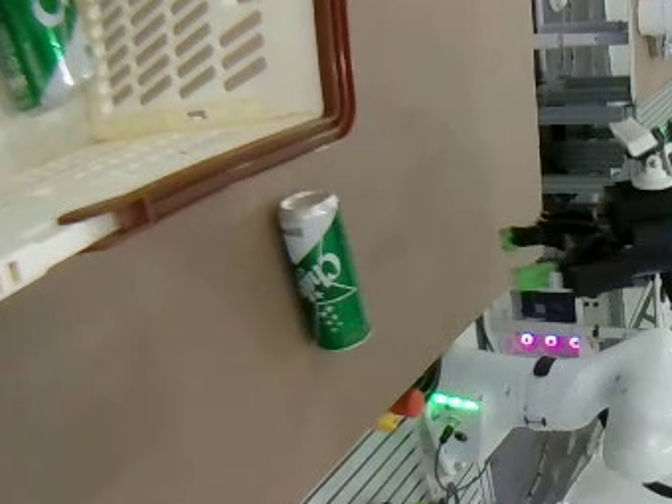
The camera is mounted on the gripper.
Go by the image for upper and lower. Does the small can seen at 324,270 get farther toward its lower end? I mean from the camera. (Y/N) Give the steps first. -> Ends: lower 350,347; upper 299,192
Axis, upper to lower (right, down, forward): (0.28, 0.88, 0.38)
Result: Y
